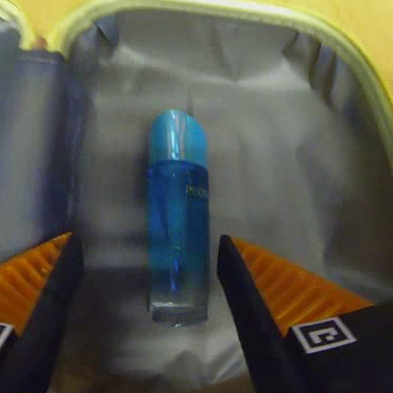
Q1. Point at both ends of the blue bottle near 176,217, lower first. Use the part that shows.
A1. 177,324 and 173,109

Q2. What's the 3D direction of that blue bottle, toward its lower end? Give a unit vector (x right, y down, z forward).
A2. [0.05, 0.98, -0.21]

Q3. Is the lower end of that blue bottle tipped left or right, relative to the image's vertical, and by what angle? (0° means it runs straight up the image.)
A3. right by 1 degree

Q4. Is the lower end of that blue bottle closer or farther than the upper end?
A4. closer

